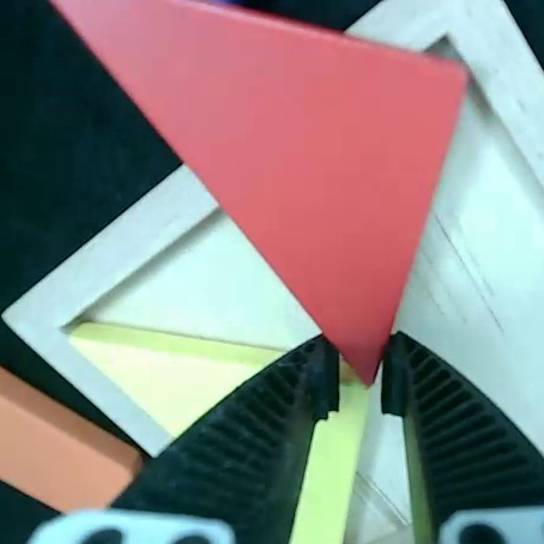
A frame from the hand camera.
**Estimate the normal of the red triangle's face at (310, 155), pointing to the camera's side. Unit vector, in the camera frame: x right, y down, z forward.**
[-0.15, 0.43, -0.89]

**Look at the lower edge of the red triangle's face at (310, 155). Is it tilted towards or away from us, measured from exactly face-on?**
Away from us

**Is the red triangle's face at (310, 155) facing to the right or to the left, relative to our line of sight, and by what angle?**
To the left by 5°

